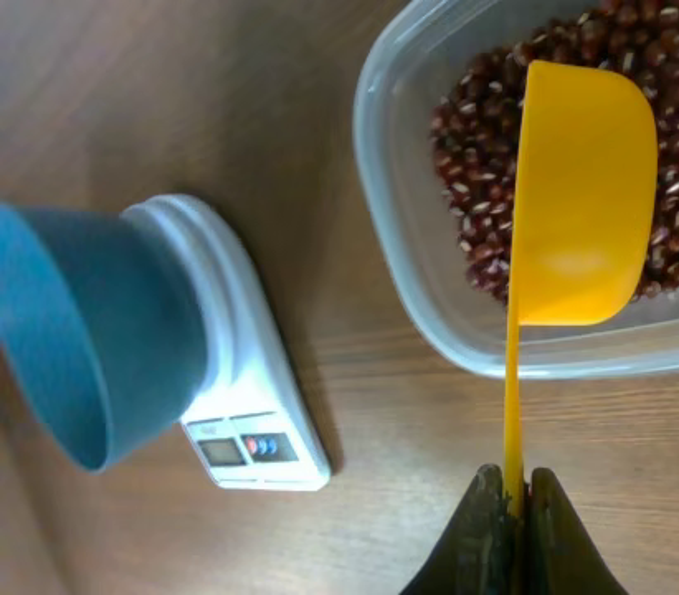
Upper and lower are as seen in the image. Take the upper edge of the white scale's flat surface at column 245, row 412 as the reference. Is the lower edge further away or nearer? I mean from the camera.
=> Further away.
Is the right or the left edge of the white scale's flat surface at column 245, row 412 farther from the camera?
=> Left.
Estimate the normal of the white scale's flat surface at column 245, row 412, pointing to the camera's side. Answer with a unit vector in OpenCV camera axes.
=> x=-0.72, y=0.35, z=-0.60
